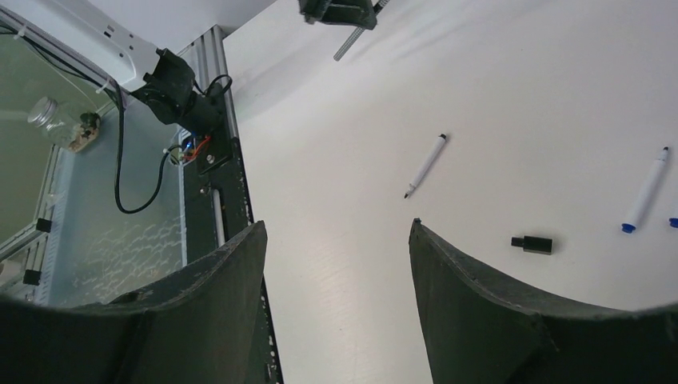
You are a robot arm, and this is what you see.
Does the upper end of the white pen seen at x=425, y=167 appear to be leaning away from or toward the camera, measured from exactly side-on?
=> Away
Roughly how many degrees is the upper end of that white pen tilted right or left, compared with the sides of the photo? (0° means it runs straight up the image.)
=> 33° right
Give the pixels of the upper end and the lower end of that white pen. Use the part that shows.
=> x=445, y=135 and x=405, y=198
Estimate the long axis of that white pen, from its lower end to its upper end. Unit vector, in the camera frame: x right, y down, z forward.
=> [0.55, -0.83, 0.09]
